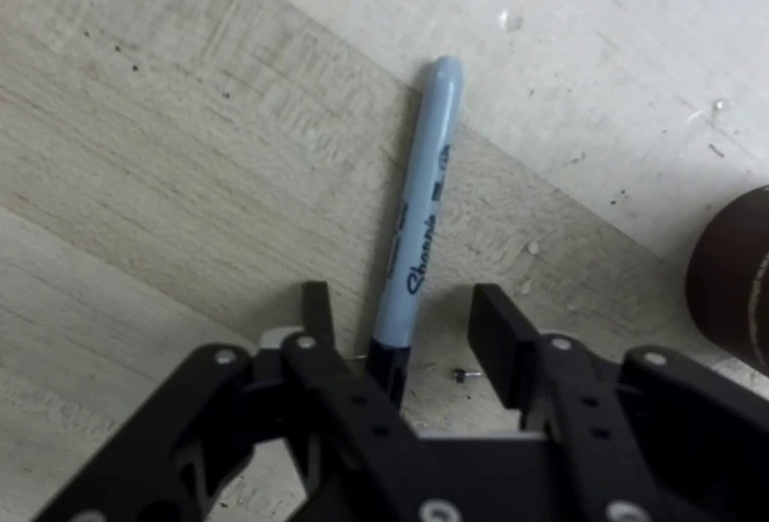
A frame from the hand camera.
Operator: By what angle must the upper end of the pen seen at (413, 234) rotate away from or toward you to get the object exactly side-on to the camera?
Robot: Turn it 6° away from me
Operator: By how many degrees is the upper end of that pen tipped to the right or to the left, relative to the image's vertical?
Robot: 11° to the right
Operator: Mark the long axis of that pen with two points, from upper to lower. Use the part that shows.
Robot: (449, 56) and (380, 401)
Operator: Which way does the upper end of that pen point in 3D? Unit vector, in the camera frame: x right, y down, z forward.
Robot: [0.18, -0.97, -0.16]
